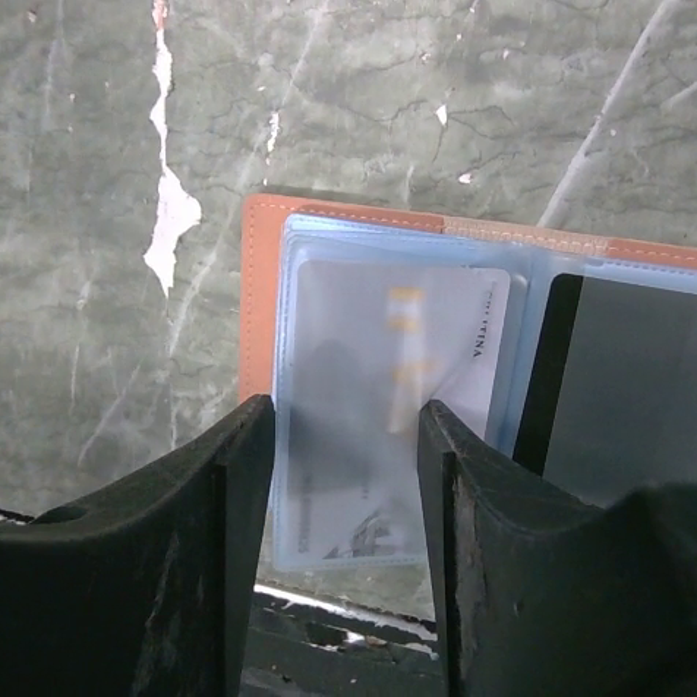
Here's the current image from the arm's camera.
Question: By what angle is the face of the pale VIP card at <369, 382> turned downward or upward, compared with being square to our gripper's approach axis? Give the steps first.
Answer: Normal (right, down, forward): [0.10, 0.34, -0.94]
Fingers: [0.03, -0.78, 0.63]
Result: 31 deg upward

